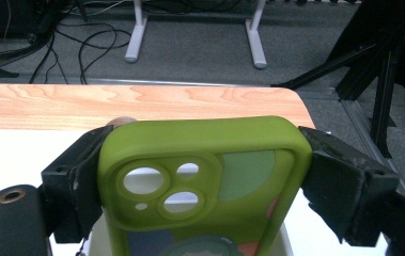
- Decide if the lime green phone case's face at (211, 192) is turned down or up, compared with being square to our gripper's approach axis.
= Down.
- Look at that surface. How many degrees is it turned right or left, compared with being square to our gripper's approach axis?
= Right by 7°.
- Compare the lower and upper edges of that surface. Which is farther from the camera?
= Lower.
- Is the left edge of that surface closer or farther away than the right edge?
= Closer.
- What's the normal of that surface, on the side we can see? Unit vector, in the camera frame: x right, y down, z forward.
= [0.21, 0.49, -0.84]
